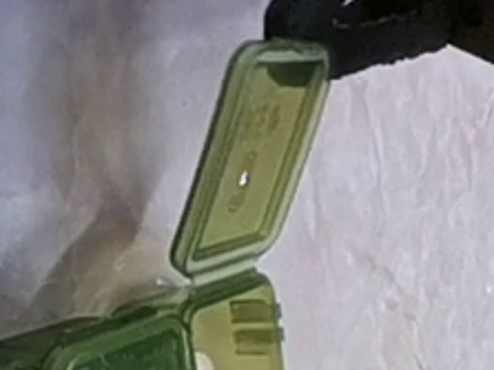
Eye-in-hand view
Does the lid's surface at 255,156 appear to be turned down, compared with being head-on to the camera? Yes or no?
Yes

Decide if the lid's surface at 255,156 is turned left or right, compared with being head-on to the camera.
Right

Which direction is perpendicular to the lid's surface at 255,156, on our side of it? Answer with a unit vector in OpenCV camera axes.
x=0.74, y=0.41, z=-0.53

